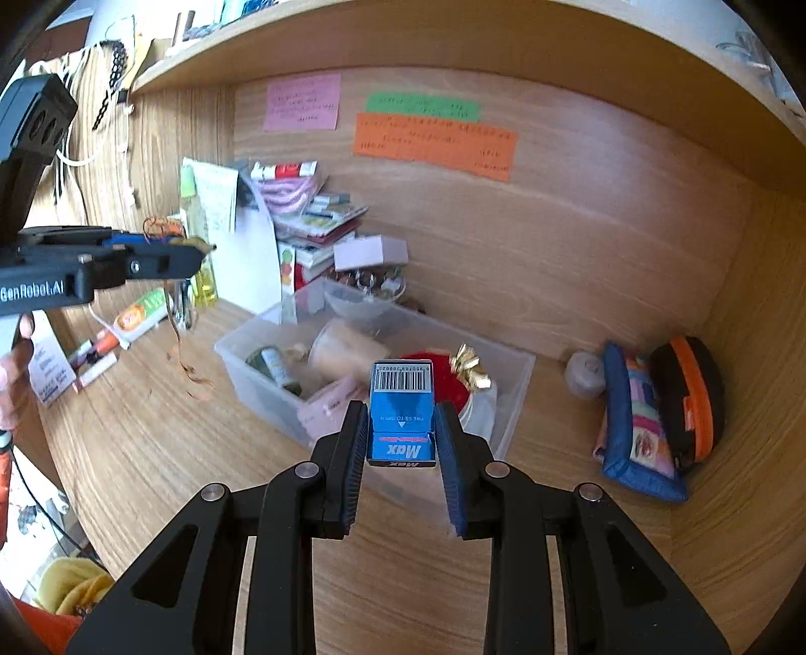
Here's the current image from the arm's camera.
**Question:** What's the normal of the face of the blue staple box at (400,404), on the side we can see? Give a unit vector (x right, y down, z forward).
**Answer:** (-0.06, -0.71, -0.70)

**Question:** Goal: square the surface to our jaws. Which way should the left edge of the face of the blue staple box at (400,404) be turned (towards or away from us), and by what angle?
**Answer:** turn it towards us by 4 degrees

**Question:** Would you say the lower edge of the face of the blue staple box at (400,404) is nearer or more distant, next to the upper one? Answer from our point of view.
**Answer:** nearer

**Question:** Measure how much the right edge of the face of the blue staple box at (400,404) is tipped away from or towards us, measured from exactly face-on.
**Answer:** towards by 4 degrees

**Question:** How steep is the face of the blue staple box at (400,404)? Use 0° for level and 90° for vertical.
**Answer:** 12 degrees

